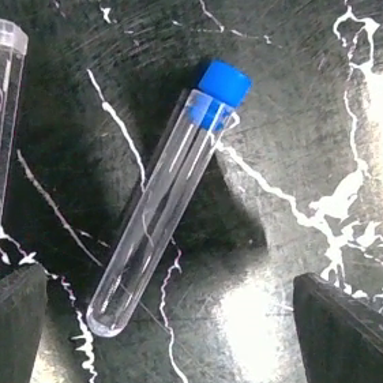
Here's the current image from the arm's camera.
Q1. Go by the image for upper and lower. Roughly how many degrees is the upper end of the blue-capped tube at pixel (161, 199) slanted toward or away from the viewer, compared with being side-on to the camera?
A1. toward by 11°

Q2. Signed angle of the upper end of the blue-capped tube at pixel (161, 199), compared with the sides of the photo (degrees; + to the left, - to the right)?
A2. -25

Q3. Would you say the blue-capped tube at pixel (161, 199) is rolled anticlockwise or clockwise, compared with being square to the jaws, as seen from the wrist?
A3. clockwise

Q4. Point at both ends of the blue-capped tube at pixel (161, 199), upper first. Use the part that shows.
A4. (225, 62) and (98, 336)

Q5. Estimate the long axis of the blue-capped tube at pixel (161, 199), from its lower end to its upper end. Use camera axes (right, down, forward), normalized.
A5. x=0.42, y=-0.90, z=-0.14

